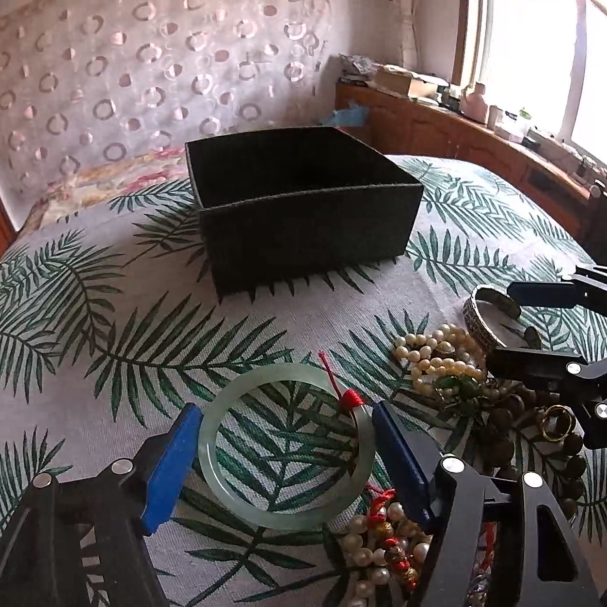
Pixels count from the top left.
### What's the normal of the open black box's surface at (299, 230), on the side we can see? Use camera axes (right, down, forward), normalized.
(0.36, 0.71, -0.61)

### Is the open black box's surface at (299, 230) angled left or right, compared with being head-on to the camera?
right

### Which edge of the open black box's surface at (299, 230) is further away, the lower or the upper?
lower

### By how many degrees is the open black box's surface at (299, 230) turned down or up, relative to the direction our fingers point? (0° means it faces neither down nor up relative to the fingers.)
38 deg down

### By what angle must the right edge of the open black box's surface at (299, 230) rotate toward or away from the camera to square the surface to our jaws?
turn it 19 deg toward the camera

